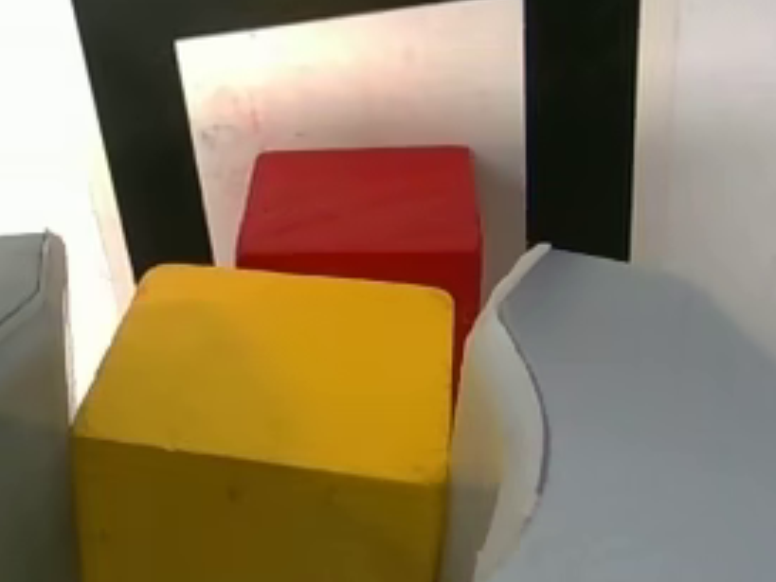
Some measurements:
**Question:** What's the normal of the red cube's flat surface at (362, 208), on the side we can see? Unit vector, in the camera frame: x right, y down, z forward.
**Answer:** (0.02, -0.85, -0.52)

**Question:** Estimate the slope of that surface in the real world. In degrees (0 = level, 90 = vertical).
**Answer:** 90 degrees

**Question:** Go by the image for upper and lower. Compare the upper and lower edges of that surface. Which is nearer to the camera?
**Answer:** Lower

